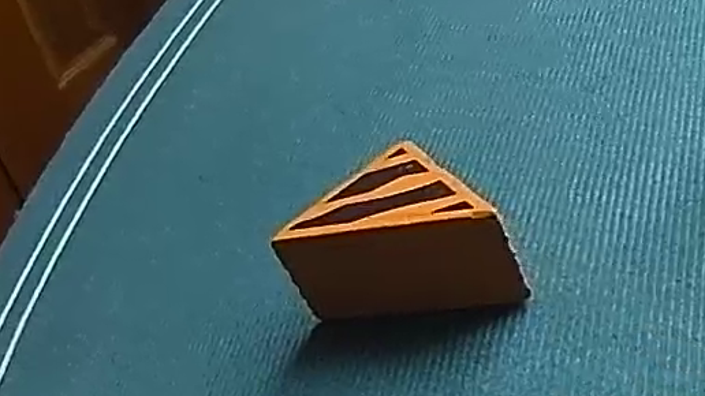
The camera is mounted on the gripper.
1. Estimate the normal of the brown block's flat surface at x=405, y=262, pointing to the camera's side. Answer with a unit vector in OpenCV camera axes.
(-0.30, 0.68, -0.67)
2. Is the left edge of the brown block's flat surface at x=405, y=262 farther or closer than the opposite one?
farther
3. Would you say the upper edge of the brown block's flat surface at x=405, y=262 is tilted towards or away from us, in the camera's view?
towards us
